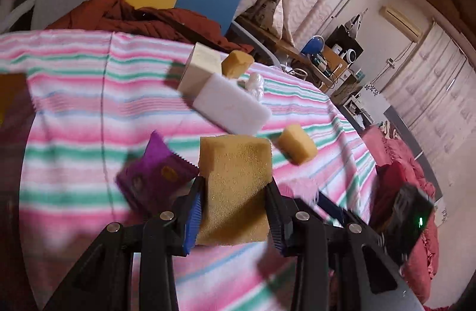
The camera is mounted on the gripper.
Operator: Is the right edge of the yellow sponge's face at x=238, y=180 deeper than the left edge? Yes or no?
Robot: Yes.
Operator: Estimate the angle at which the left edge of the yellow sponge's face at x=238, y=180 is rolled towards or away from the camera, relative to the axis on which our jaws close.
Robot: 9 degrees towards the camera.
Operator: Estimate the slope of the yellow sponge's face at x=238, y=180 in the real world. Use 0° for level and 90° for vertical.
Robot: 35 degrees.
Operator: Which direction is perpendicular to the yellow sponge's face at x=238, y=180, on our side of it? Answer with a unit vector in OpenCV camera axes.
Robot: [0.20, -0.12, -0.97]
